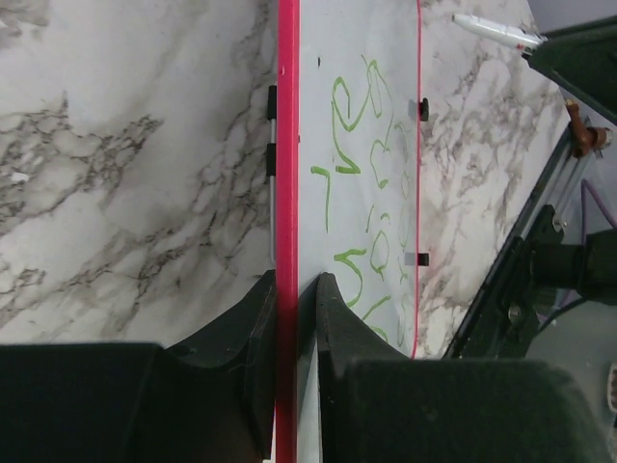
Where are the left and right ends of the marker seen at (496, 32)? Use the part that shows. (452, 17) and (542, 48)
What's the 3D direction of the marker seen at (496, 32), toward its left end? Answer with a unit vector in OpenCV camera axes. (-0.94, -0.34, 0.04)
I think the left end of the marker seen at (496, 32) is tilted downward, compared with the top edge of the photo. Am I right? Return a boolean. false
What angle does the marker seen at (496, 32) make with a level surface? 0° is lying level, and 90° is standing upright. 34 deg
